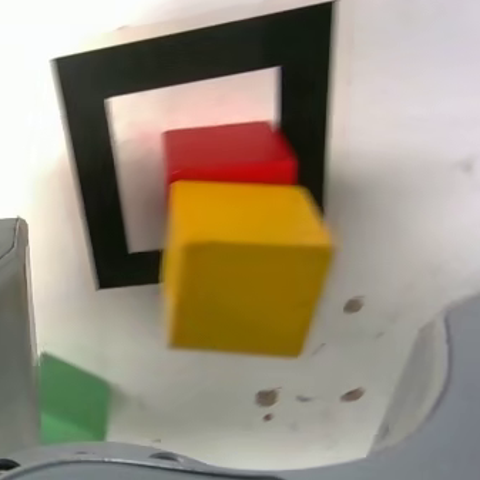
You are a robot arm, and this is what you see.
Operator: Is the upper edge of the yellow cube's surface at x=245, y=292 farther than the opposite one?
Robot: nope
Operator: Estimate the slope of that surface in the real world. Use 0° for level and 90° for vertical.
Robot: 2 degrees
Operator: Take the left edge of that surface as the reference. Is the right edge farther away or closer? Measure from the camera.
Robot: farther away
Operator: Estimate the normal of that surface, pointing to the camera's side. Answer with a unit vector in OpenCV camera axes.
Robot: x=0.17, y=0.47, z=-0.86
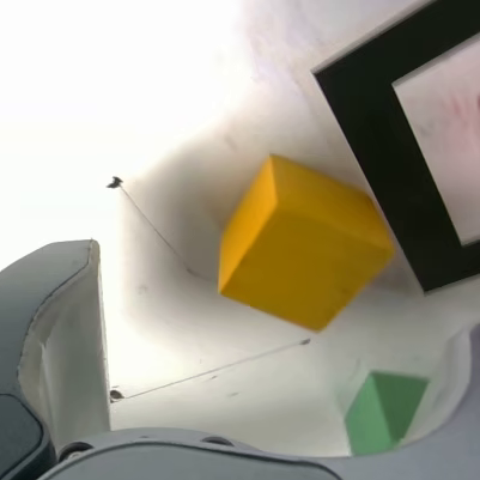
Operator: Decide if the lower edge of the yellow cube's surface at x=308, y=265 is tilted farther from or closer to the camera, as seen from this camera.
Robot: farther
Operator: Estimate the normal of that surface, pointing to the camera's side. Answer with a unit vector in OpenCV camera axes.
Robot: x=0.02, y=0.52, z=-0.85
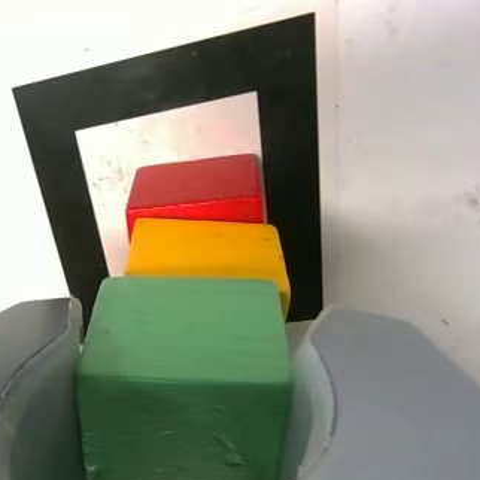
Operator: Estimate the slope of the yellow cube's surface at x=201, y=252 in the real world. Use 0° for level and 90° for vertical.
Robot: 84 degrees
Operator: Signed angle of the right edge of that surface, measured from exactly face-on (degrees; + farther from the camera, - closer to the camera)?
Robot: 3
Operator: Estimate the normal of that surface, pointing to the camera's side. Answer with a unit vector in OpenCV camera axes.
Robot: x=0.06, y=-0.87, z=-0.49
